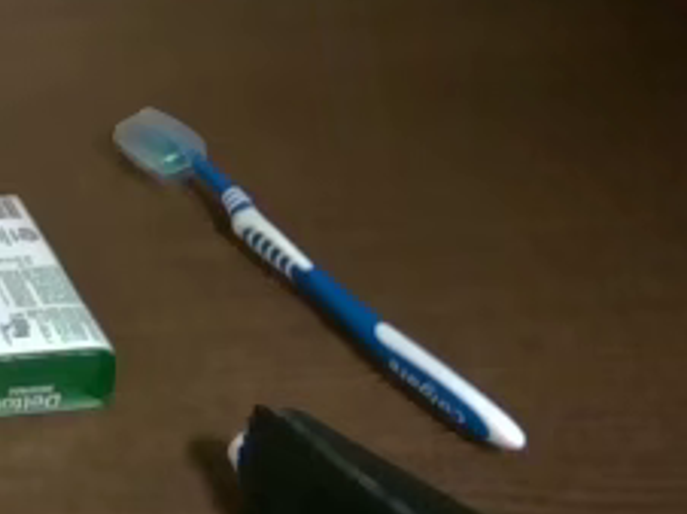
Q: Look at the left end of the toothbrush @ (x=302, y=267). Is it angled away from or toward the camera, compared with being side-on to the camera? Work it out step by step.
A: Ends: left (x=132, y=114); right (x=511, y=455)
Axis, right to left (right, down, forward): (-0.59, -0.57, 0.57)
Result: Away from the camera
